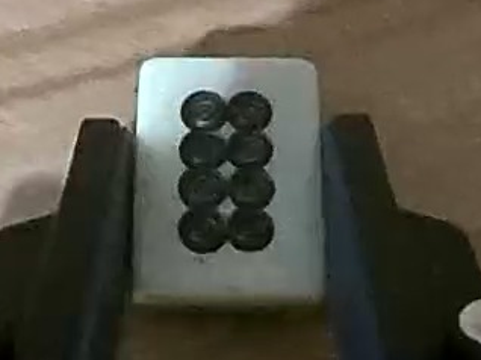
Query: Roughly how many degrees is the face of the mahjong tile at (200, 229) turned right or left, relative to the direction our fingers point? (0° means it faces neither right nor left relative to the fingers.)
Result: right by 3 degrees
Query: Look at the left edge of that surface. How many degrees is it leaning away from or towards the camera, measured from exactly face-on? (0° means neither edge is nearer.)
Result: towards by 2 degrees
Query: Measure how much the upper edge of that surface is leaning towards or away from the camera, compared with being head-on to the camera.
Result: away by 8 degrees
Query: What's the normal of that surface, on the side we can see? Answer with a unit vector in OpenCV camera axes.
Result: x=0.07, y=-0.19, z=-0.98
